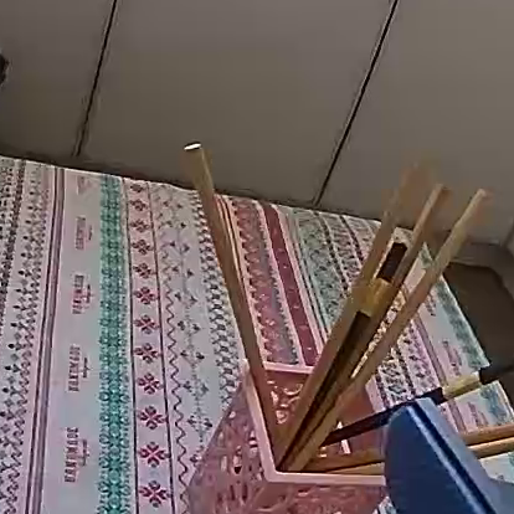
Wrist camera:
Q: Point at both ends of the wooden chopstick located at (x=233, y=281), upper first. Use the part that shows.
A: (x=193, y=143) and (x=270, y=419)
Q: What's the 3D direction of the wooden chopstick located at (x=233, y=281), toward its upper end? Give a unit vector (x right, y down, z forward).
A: (-0.25, -0.92, -0.31)
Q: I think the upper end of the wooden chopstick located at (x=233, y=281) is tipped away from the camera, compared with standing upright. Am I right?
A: yes
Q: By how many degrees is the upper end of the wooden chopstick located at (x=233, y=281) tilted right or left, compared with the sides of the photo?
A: 16° left
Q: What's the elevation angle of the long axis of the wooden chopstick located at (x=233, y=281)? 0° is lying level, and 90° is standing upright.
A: 53°
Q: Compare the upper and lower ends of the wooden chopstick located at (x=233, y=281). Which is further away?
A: lower
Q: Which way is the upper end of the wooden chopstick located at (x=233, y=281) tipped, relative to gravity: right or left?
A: left
